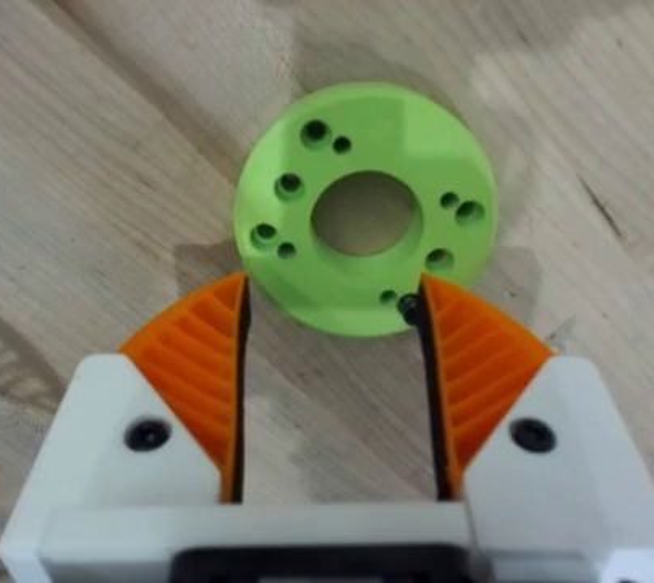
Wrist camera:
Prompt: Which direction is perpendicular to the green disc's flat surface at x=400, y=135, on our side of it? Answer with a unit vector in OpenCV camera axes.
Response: (0.03, 0.45, -0.89)

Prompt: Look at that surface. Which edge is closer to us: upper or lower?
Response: upper

